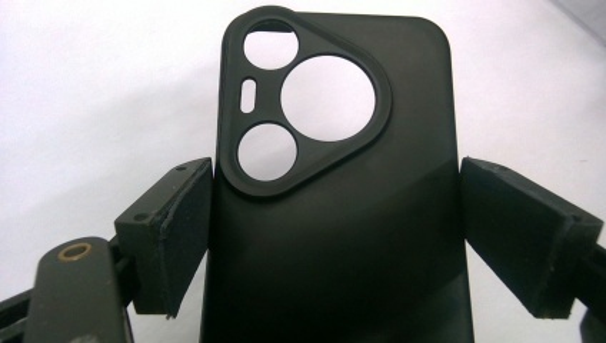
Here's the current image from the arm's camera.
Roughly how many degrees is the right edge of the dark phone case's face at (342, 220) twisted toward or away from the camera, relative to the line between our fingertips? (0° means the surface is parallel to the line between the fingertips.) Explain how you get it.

Normal (right, down, forward): x=-0.05, y=-0.19, z=-0.98
Line between the fingertips: x=1.00, y=0.00, z=0.00
Result: Toward by 3°.

